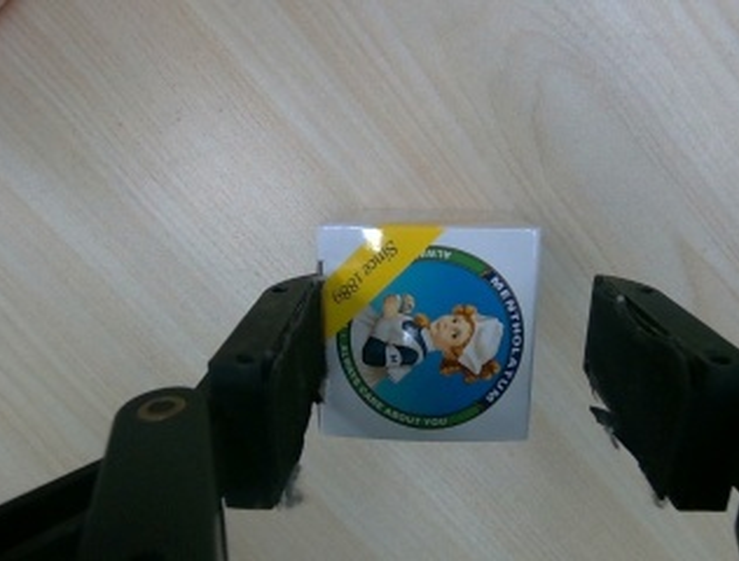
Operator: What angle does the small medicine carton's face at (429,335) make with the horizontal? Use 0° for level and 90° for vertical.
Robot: 5°
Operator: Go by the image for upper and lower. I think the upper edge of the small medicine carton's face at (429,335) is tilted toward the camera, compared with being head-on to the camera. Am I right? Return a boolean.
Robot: true
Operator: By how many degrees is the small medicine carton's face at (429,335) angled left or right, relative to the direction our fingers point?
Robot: 5° left
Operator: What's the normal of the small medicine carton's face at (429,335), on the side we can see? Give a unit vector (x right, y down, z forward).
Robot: [-0.16, 0.19, -0.97]
